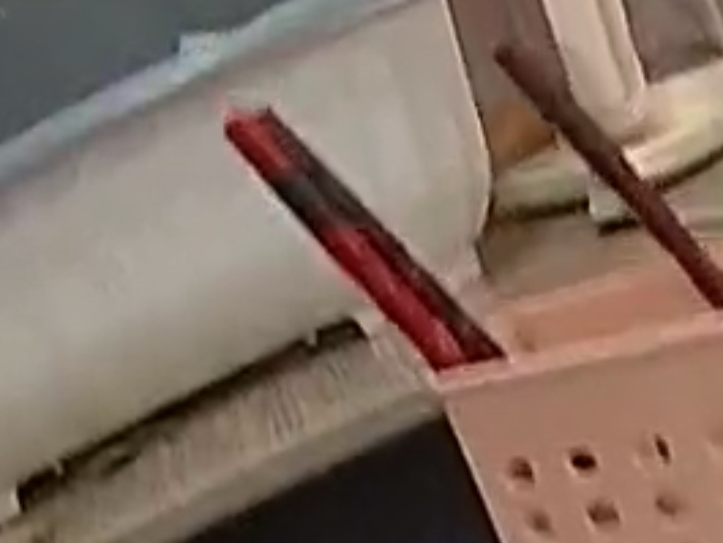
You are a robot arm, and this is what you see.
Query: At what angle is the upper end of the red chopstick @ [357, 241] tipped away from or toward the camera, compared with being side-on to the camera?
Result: 1 deg away from the camera.
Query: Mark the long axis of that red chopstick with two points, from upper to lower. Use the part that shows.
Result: [235, 109] and [480, 375]
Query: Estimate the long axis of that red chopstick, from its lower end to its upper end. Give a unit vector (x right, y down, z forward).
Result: (-0.67, -0.74, 0.01)
